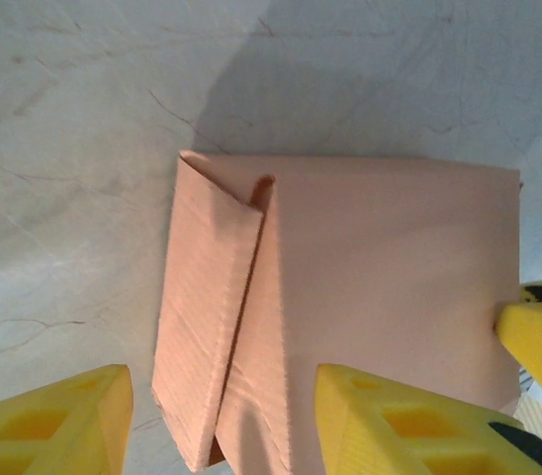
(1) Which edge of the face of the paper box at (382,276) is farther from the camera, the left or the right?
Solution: right
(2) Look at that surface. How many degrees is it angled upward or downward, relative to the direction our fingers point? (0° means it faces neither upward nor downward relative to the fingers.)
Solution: up by 20°
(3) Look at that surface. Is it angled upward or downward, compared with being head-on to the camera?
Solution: down
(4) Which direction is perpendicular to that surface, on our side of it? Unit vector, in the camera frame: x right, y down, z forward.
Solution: x=0.63, y=0.08, z=-0.77
